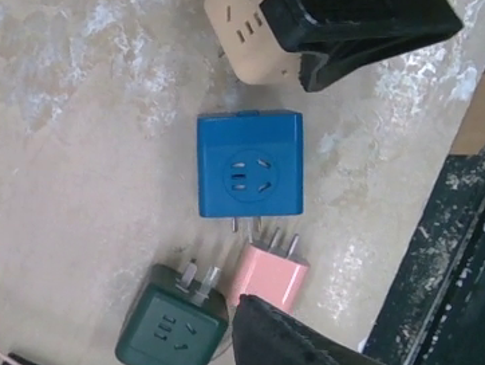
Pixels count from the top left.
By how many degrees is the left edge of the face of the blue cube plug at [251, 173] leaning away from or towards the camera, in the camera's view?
towards the camera by 7 degrees
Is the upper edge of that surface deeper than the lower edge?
nope
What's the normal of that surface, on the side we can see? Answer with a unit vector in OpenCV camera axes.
x=0.10, y=0.17, z=-0.98
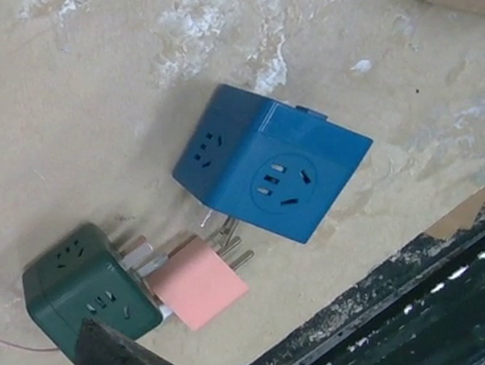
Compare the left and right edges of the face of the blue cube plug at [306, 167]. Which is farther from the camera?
the right edge
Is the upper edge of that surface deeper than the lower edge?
nope
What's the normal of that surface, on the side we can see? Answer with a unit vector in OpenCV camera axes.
x=0.38, y=0.32, z=-0.87
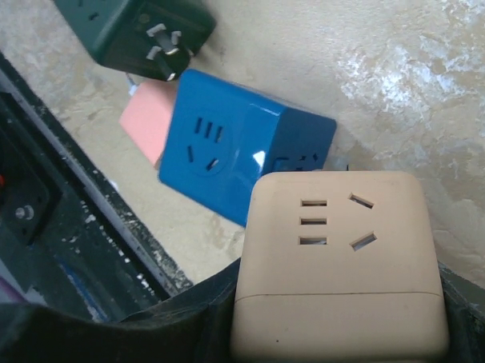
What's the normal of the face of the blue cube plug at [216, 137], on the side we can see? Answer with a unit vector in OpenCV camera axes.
x=-0.62, y=0.06, z=-0.78
